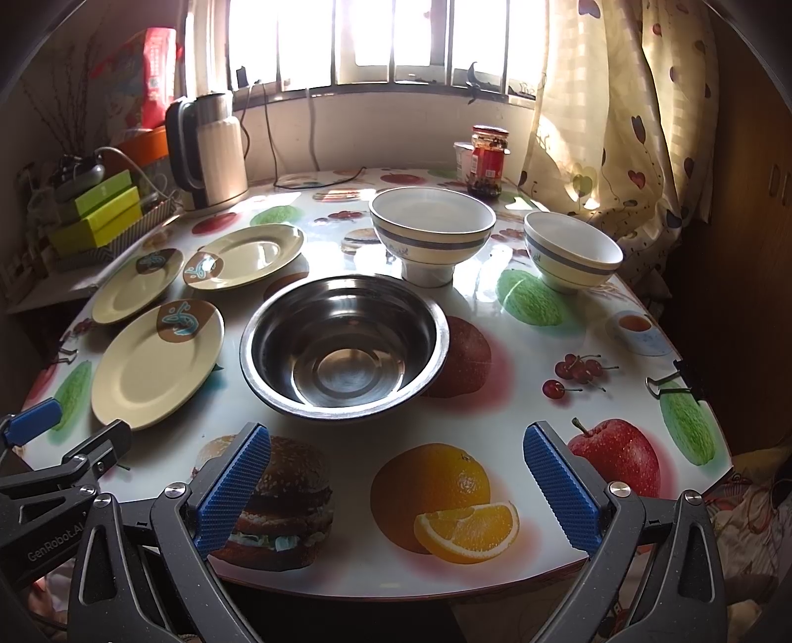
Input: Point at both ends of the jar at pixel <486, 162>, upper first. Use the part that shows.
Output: <491, 126> and <481, 198>
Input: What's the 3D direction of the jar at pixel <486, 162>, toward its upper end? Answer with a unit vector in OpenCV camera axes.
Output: x=0.03, y=-0.74, z=-0.67
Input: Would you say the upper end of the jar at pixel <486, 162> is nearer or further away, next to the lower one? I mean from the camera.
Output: nearer
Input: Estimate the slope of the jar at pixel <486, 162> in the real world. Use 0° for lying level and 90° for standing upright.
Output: 89 degrees
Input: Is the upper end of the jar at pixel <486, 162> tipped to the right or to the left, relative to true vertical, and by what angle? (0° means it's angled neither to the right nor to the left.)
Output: 1 degree to the right
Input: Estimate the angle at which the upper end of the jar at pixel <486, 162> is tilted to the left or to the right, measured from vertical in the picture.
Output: 8 degrees to the right
